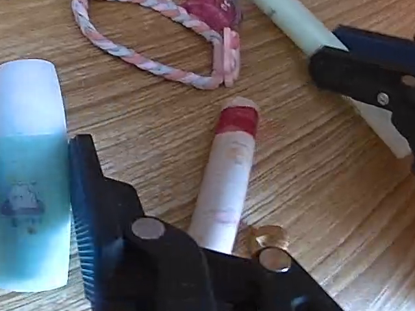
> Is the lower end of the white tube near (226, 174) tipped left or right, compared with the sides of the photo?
Left.
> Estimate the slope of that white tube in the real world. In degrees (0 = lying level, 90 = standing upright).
3 degrees.
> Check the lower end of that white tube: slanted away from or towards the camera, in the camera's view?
Towards.
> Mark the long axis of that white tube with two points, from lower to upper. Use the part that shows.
(206, 249) and (242, 97)
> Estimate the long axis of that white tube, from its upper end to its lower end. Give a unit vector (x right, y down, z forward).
(-0.21, 0.87, -0.44)
